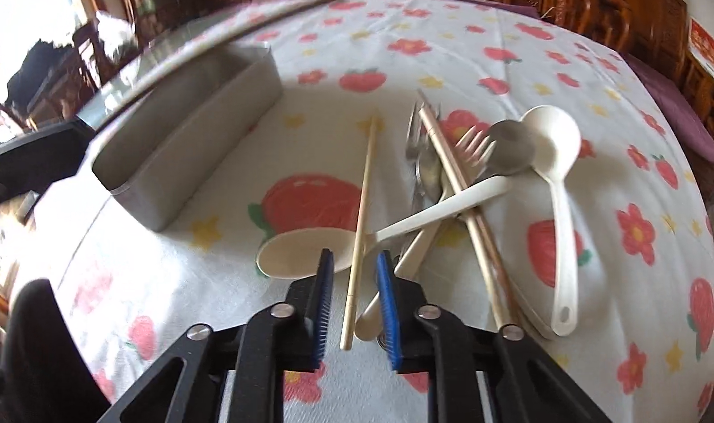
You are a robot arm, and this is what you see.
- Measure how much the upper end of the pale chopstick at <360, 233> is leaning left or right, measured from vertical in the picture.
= 7° right
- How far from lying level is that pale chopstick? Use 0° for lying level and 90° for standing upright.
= 5°
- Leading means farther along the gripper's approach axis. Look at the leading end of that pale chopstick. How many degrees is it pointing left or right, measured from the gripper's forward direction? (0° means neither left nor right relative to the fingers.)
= 8° right
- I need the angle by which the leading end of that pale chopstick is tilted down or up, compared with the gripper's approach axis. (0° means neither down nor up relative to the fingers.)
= 34° up
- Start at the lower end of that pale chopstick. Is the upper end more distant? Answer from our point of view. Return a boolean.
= true
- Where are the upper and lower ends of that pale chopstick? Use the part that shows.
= <374, 116> and <345, 350>
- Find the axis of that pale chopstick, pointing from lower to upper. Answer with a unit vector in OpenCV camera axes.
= [0.11, -0.79, 0.61]
